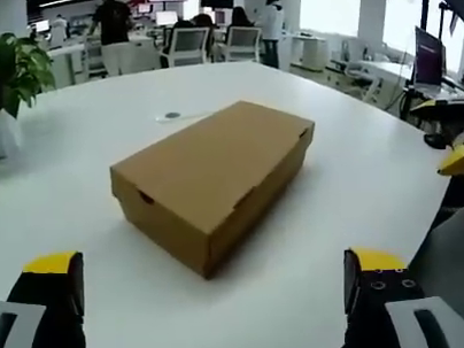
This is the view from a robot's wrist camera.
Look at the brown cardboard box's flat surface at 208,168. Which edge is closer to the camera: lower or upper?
The lower edge
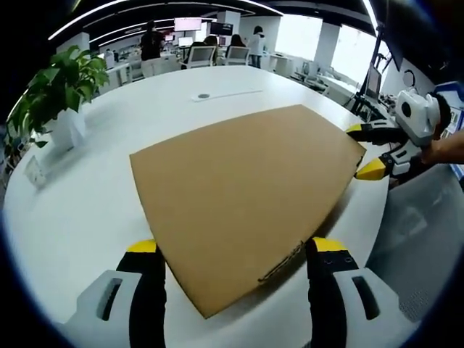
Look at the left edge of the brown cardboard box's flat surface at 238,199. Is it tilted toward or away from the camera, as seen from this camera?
Toward the camera
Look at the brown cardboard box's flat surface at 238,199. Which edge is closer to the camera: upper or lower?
The lower edge
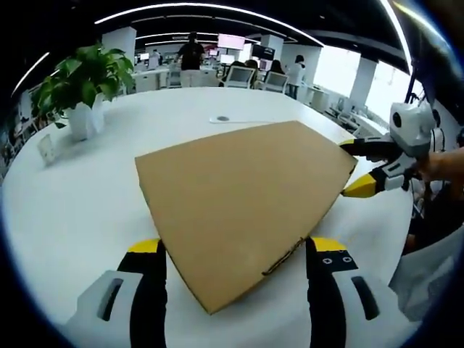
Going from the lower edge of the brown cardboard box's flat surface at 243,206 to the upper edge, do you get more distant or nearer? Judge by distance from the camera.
More distant
